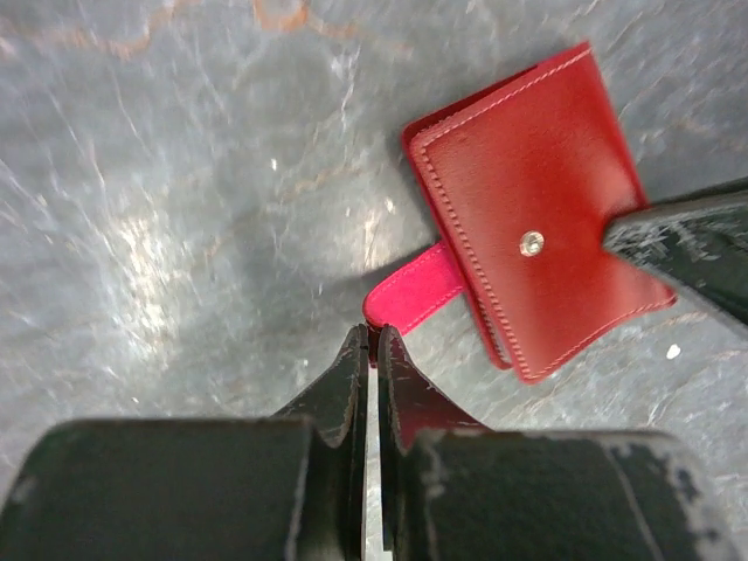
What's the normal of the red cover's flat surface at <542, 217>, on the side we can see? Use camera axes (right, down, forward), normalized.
[0.25, 0.19, -0.95]
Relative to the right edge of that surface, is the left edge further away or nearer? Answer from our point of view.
Nearer
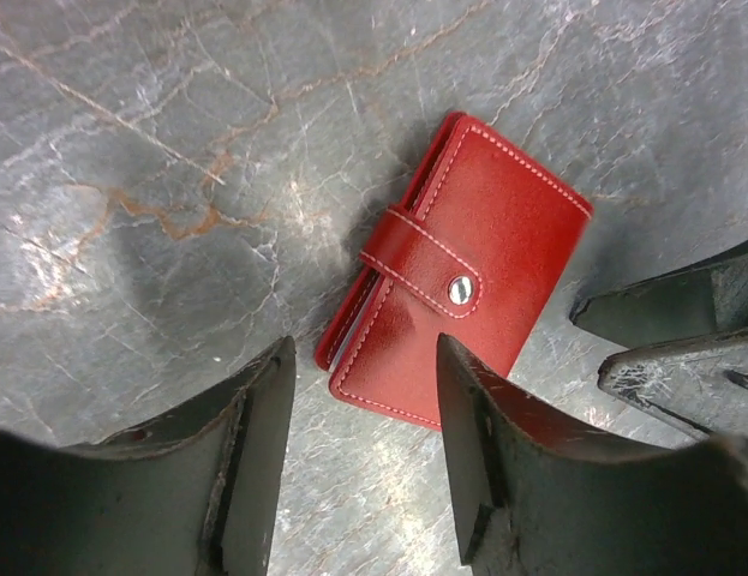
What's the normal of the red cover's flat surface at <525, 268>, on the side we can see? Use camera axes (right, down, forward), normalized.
[0.36, 0.24, -0.90]
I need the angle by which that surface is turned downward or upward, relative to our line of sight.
15 deg down
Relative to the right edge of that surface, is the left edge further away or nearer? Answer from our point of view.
Nearer
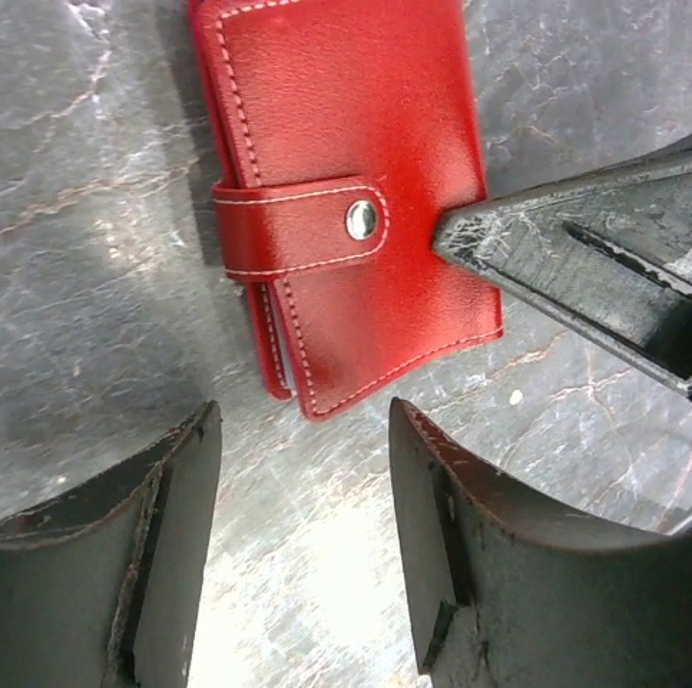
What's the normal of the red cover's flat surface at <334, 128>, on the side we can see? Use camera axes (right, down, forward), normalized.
[0.60, 0.25, -0.76]
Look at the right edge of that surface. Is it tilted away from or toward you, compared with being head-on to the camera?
Away
